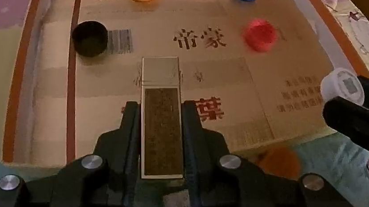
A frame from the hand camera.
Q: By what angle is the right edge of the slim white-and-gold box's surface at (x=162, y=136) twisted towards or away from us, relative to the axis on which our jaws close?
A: 2° away
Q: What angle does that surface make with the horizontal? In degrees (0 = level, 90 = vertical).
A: 11°
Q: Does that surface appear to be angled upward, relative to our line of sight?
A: Yes
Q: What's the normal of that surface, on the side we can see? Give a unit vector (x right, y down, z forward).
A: (0.12, -0.32, -0.94)
